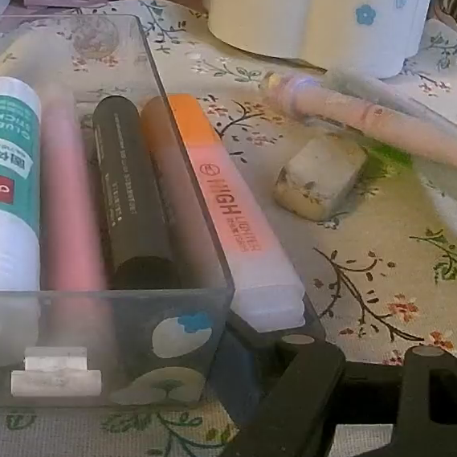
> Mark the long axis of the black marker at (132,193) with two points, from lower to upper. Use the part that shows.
(144,292) and (118,95)
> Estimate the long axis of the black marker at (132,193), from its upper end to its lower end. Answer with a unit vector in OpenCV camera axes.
x=0.20, y=0.64, z=-0.74
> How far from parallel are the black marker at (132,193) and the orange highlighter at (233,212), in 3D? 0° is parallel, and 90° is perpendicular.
5 deg
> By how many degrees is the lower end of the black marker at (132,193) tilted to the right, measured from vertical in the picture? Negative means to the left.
8
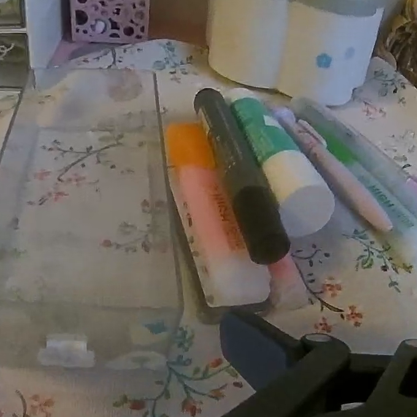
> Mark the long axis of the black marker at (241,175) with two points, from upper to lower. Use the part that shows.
(206,87) and (272,264)
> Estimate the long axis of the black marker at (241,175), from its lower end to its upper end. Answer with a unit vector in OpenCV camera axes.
x=-0.19, y=-0.69, z=0.70
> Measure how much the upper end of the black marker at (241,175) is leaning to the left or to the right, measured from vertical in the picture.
21 deg to the left
